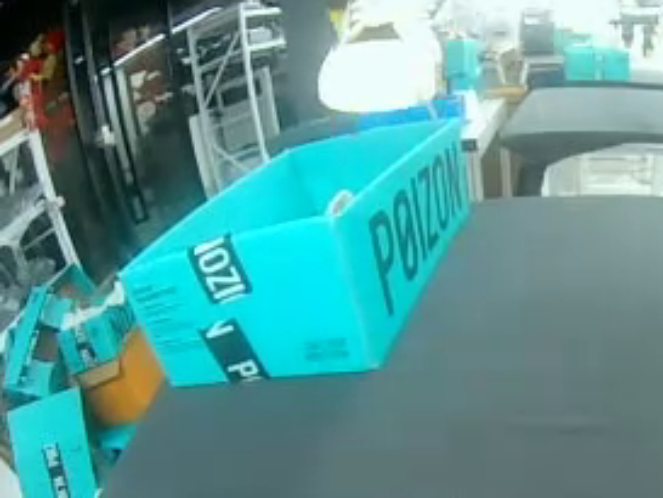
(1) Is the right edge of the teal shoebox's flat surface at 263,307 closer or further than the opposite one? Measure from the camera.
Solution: closer
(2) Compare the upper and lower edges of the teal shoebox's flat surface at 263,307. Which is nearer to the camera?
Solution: upper
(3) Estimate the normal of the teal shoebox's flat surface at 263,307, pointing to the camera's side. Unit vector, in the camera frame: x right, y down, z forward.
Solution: [-0.38, 0.42, -0.82]
